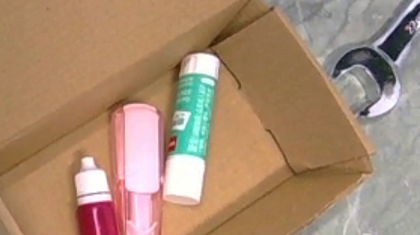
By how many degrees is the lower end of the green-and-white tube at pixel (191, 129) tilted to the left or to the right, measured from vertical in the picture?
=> Left by 7°
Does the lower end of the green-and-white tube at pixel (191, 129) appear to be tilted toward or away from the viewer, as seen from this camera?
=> Toward
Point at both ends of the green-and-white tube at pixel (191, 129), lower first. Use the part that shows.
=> (181, 205) and (200, 51)
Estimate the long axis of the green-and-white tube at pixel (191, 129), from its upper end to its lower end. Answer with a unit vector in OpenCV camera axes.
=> x=-0.08, y=0.93, z=-0.35
